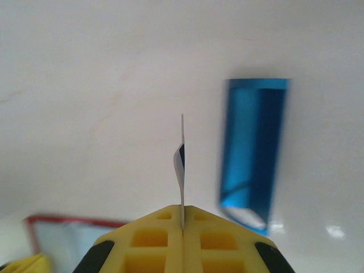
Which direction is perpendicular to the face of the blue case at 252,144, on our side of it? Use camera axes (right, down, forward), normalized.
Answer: [-0.32, 0.20, -0.93]
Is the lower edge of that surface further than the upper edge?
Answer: yes
